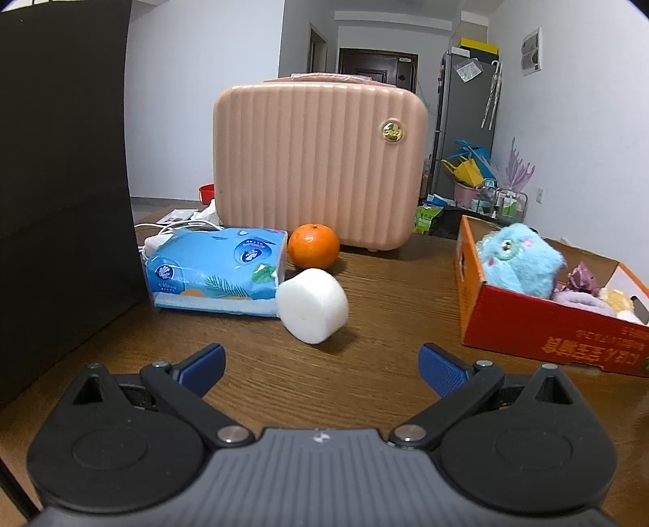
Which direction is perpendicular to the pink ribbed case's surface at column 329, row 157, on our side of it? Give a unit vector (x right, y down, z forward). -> [-0.20, 0.43, -0.88]
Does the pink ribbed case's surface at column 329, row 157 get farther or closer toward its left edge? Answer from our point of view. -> Farther.
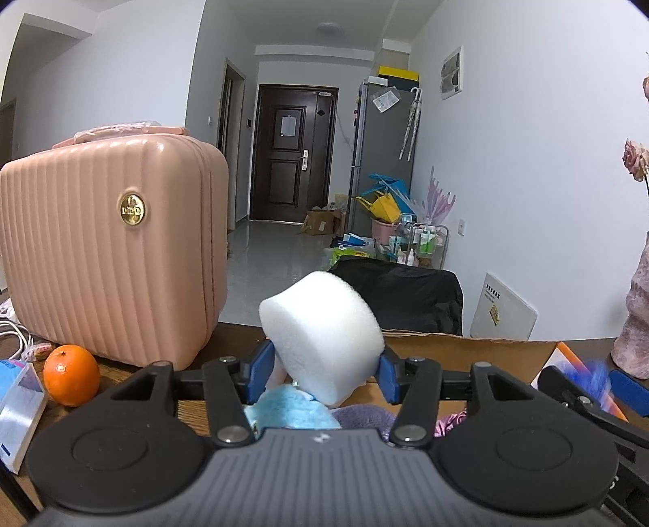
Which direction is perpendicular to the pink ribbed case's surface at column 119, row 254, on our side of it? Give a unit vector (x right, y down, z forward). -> [0.03, 0.32, -0.95]
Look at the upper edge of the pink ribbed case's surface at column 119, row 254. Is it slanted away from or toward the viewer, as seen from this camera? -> Toward.
